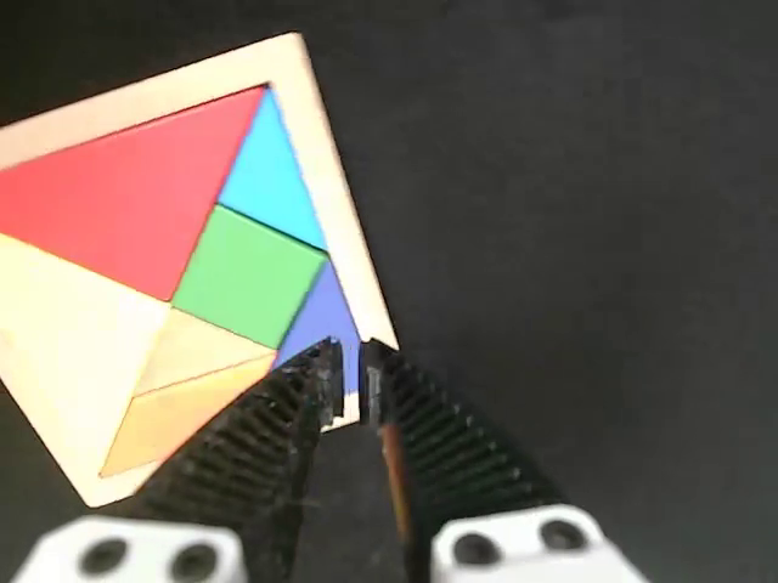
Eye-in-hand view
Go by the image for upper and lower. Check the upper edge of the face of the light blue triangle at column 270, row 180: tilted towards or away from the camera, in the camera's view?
Towards the camera.
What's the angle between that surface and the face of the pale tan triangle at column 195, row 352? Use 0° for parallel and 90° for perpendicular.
2°.
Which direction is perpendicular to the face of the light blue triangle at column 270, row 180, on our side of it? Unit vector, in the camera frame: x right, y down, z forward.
x=0.11, y=0.36, z=-0.93
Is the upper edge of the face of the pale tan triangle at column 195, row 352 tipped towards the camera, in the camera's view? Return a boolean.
True
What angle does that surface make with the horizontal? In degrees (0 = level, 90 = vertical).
1°.
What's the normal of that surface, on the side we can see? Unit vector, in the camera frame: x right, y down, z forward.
x=0.10, y=0.33, z=-0.94
